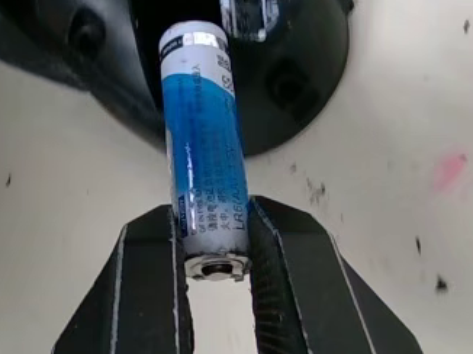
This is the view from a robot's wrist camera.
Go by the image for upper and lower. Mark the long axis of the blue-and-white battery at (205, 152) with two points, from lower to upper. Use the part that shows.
(221, 281) and (190, 21)

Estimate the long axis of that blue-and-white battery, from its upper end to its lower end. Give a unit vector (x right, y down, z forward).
x=0.12, y=0.82, z=-0.56

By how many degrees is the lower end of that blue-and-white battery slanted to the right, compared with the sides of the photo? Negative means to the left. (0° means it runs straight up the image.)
7

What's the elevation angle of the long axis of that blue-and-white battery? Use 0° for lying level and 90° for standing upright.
25 degrees

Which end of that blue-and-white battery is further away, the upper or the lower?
the upper end

